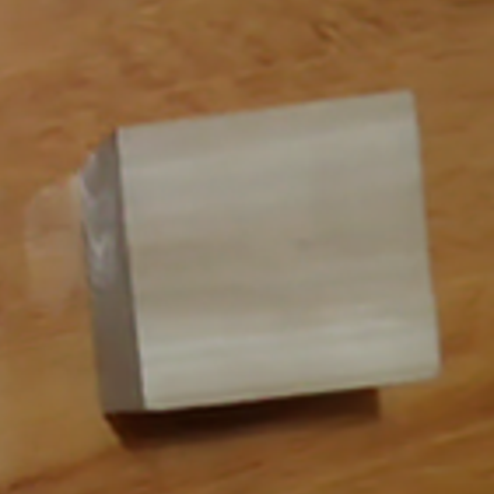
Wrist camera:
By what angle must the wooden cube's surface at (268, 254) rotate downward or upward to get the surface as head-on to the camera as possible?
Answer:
Turn it 6° down
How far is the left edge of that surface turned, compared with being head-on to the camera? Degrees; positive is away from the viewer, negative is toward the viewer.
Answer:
-15
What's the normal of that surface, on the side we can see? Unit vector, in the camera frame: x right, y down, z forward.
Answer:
x=0.24, y=-0.10, z=-0.96
